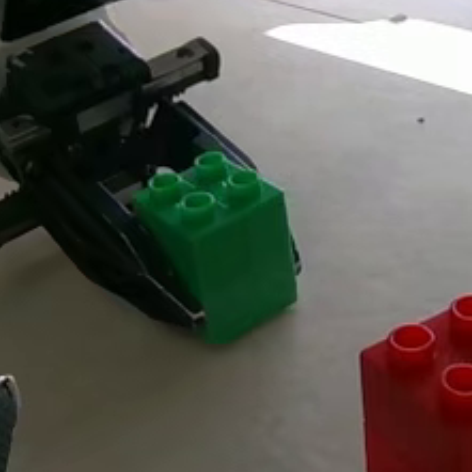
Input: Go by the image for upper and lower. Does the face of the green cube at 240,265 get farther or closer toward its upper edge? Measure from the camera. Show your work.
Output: Normal (right, down, forward): (0.51, 0.31, -0.81)
Result: closer
